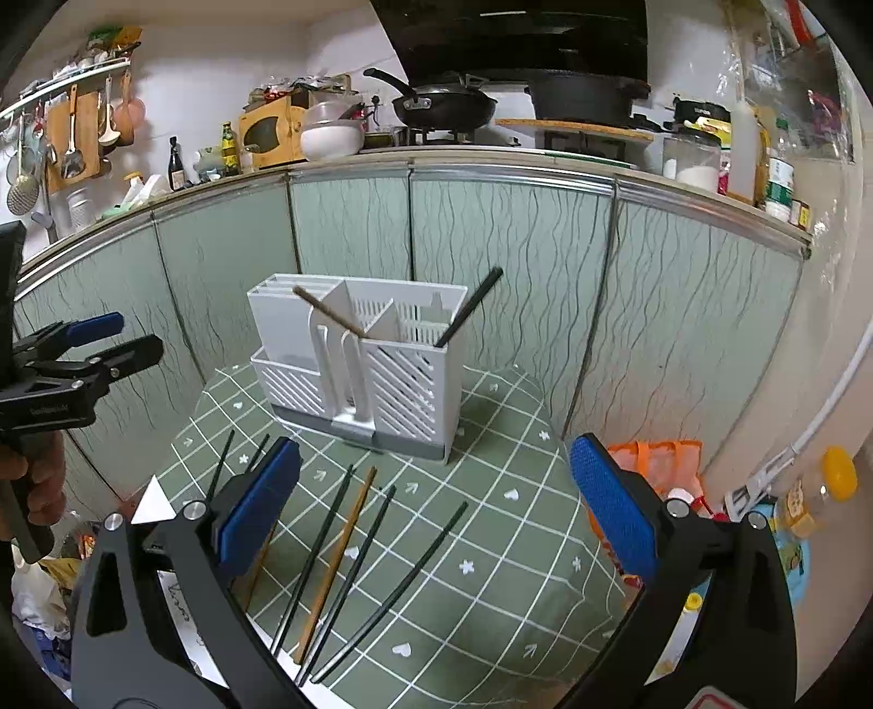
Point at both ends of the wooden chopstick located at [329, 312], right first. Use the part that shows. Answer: [366, 337] and [293, 287]
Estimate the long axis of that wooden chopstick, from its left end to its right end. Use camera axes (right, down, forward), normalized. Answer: x=0.56, y=0.43, z=0.71
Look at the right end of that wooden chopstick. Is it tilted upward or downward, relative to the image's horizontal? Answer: downward
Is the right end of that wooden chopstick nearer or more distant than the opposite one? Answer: more distant
